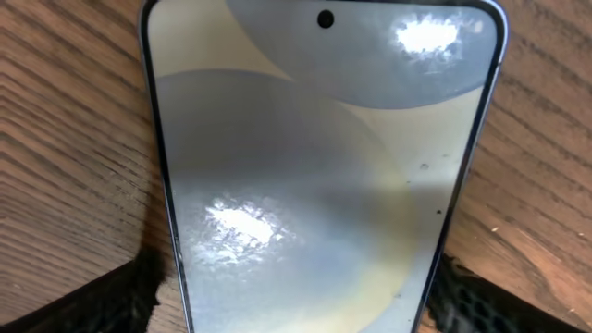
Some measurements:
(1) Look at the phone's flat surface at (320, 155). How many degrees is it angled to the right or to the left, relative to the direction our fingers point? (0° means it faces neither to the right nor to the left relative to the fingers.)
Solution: 0 degrees
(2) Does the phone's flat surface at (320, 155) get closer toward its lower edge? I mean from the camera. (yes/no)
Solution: No
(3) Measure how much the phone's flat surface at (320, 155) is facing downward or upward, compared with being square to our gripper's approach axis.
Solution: Up by 2 degrees
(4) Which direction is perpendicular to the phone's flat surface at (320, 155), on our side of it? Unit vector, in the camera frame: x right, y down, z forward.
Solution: (0.00, 0.41, -0.91)
